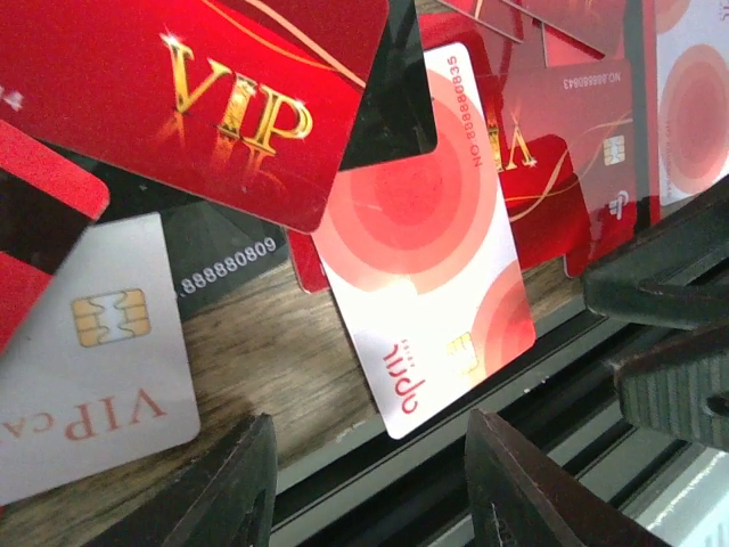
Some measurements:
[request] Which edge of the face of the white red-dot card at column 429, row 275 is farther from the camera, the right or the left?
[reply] the right edge
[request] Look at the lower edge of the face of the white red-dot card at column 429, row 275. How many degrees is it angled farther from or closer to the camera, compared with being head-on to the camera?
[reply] 9 degrees farther from the camera
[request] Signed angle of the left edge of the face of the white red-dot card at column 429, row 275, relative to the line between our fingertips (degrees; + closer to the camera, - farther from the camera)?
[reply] 29
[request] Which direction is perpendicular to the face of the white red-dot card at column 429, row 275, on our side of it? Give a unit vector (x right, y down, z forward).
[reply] x=0.47, y=0.12, z=-0.87
